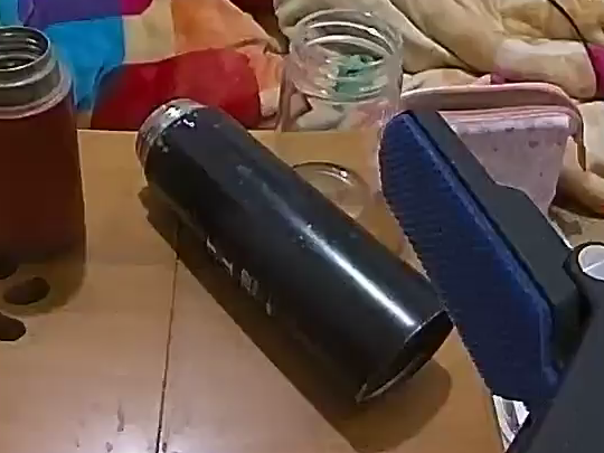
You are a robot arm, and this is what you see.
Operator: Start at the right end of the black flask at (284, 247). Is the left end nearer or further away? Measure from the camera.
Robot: further away
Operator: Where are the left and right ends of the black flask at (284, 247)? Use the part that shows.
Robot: (149, 119) and (421, 370)
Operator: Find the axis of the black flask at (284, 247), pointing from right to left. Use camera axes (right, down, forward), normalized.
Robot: x=-0.65, y=-0.58, z=0.50
